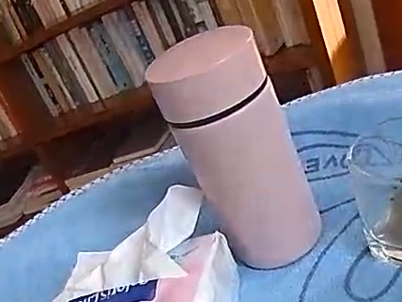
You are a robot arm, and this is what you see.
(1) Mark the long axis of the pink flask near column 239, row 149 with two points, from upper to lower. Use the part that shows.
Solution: column 194, row 35 and column 286, row 264
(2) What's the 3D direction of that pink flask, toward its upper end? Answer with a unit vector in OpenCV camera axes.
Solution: (-0.37, -0.78, -0.51)
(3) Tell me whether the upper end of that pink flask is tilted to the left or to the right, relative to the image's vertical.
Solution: Left
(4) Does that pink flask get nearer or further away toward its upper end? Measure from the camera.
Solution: Nearer
